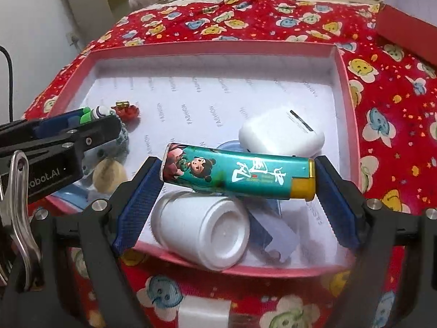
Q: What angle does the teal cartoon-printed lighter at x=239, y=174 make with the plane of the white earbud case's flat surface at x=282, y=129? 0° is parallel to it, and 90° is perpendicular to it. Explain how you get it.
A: Ends: right x=317, y=182; left x=163, y=160
Axis, left to right (right, down, forward): x=0.98, y=0.16, z=-0.14
Other normal: x=0.11, y=-0.49, z=-0.87
Result: 9 deg
